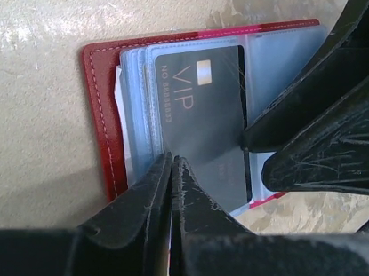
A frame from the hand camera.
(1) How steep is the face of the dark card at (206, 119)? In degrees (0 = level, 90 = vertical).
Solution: 3 degrees.
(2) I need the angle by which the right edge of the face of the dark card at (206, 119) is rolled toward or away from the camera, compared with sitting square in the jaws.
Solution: Away from the camera by 38 degrees.
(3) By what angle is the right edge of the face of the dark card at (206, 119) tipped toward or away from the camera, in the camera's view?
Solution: Away from the camera by 42 degrees.
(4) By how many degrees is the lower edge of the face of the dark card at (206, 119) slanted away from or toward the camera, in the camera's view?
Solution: Away from the camera by 9 degrees.
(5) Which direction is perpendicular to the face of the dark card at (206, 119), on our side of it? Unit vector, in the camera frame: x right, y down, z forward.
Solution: (0.61, 0.16, -0.78)
